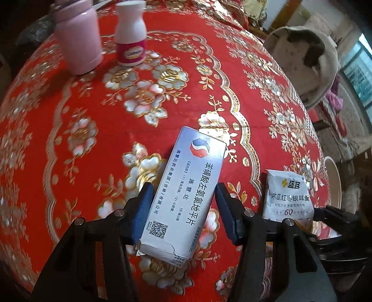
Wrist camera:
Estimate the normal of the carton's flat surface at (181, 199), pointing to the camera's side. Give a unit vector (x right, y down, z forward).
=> x=0.14, y=-0.44, z=-0.89
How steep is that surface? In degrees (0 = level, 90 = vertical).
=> 8°
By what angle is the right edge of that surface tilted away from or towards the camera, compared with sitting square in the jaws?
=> 6° away from the camera
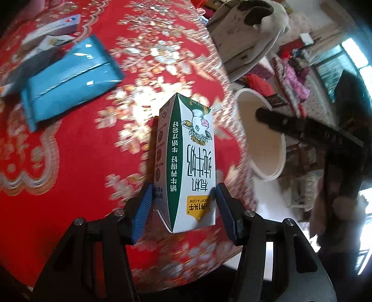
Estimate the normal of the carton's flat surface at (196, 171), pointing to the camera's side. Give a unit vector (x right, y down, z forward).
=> x=0.52, y=-0.20, z=-0.83
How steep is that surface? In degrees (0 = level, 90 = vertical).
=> 4°
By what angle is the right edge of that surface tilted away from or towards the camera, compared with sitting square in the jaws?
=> 30° away from the camera
